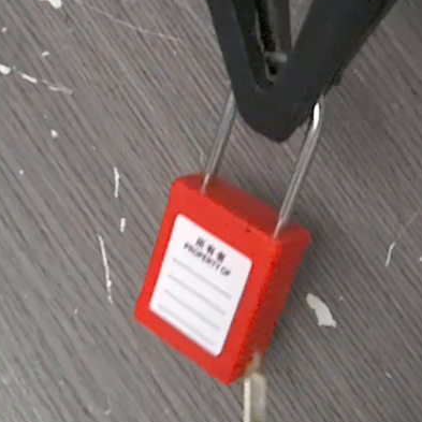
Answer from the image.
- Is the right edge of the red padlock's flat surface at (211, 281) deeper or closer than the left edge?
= closer
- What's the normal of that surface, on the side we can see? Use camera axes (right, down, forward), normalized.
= x=-0.39, y=0.05, z=-0.92
